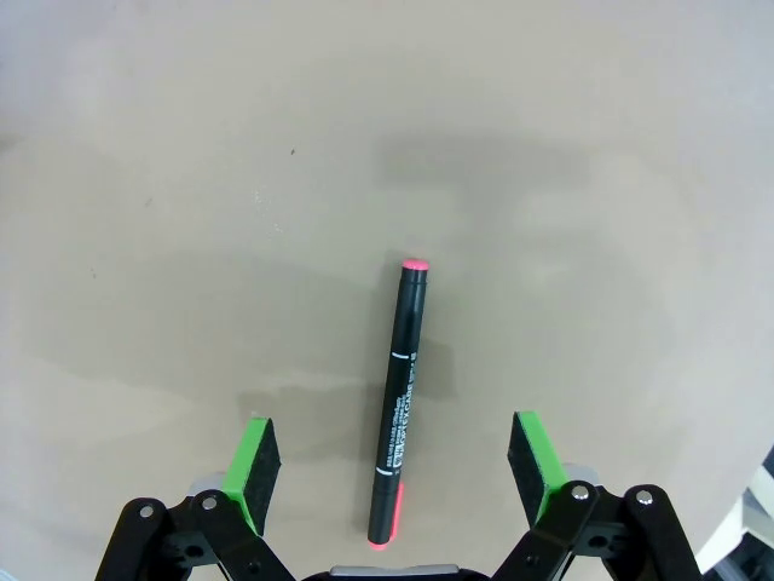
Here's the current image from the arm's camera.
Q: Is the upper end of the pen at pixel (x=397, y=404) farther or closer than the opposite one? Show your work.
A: Ends: upper (x=415, y=259); lower (x=377, y=549)
Axis, lower to upper (right, down, forward): [0.10, -0.97, -0.22]
Result: Closer
